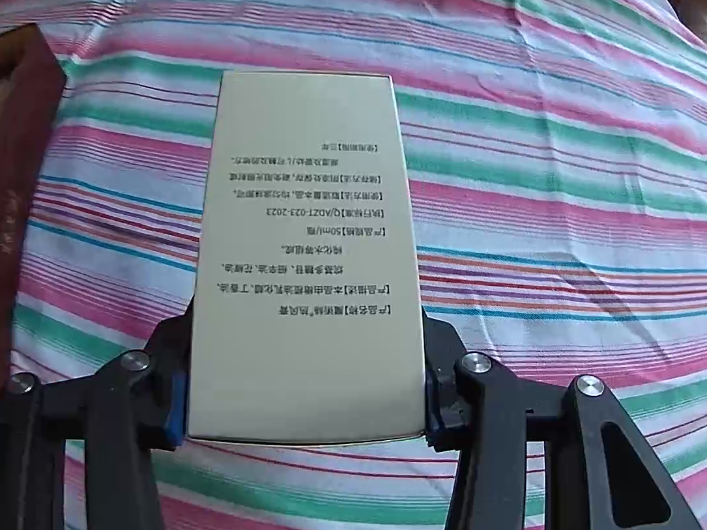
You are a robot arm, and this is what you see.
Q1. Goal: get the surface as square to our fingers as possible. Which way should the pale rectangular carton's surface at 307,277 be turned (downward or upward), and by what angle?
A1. Turn it down by 42 deg.

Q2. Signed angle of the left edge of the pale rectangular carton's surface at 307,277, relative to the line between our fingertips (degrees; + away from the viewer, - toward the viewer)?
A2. -1

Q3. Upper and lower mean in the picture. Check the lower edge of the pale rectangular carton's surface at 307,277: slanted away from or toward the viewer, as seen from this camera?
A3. Toward.

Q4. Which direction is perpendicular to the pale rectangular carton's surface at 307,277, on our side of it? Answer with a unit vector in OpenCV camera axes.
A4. [0.13, -0.26, -0.96]

